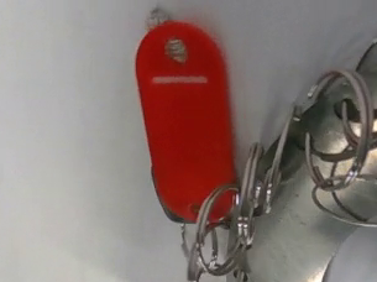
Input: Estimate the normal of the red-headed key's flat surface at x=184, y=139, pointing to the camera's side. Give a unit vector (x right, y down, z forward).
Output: (-0.21, 0.33, -0.92)
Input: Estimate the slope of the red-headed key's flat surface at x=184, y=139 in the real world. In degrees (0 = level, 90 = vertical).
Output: 18 degrees
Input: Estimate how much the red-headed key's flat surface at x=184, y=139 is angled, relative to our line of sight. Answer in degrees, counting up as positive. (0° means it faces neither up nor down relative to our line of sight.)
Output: -20
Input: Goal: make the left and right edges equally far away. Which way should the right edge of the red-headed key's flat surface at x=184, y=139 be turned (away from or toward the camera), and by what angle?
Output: Turn it away from the camera by 13 degrees
